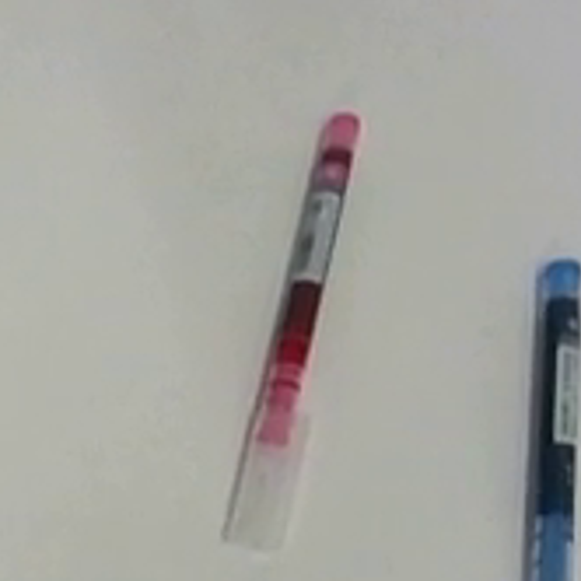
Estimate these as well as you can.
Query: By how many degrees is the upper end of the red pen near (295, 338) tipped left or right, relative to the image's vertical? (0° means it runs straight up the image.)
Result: 12° right
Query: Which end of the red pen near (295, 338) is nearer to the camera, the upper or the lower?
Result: the lower end
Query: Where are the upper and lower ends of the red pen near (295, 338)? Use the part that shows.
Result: (343, 113) and (250, 548)
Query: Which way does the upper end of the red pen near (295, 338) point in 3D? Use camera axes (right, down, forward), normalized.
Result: (0.15, -0.88, 0.45)
